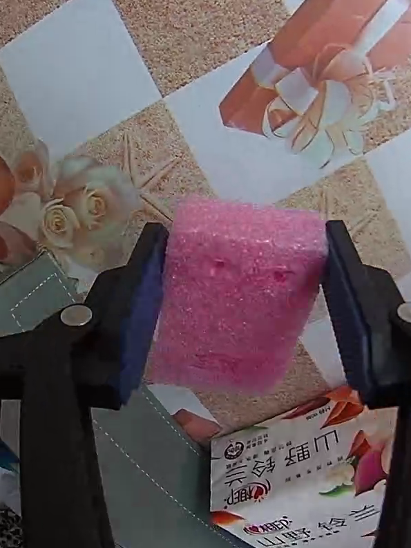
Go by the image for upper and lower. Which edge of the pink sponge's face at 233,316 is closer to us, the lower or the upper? the upper edge
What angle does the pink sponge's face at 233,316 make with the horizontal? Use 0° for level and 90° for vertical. 15°
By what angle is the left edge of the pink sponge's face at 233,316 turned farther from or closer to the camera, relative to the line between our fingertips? 1° farther from the camera
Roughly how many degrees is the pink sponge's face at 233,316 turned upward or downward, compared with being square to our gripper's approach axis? 4° downward
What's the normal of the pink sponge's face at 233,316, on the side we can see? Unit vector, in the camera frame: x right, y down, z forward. (-0.09, 0.64, -0.77)
